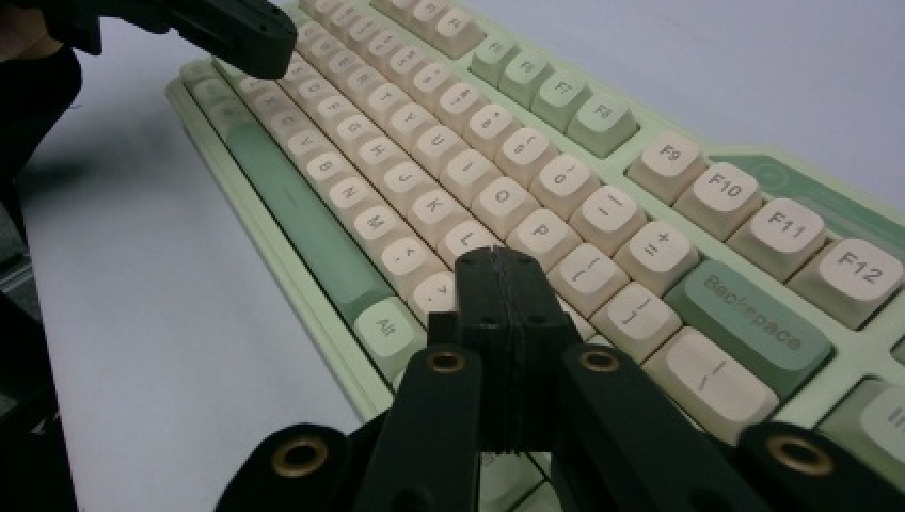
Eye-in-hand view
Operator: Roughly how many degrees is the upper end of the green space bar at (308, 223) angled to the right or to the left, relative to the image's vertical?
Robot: left by 36 degrees
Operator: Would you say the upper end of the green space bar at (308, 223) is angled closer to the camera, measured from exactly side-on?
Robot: no
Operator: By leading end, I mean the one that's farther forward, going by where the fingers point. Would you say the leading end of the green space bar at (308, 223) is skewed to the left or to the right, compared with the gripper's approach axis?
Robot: left
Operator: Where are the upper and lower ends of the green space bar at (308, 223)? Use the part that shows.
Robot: (237, 127) and (372, 309)
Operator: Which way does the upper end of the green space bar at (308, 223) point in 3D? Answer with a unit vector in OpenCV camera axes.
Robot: [-0.59, -0.62, 0.51]
